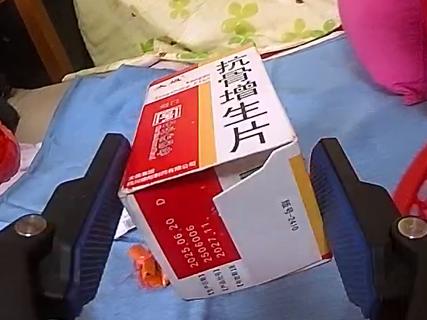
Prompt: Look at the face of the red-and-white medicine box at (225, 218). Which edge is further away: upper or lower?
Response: Lower.

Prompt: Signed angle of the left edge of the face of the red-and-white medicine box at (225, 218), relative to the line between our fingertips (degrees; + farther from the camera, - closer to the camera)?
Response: 2

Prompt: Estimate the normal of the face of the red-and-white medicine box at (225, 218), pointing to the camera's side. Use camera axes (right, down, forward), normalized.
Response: x=-0.04, y=0.42, z=-0.90

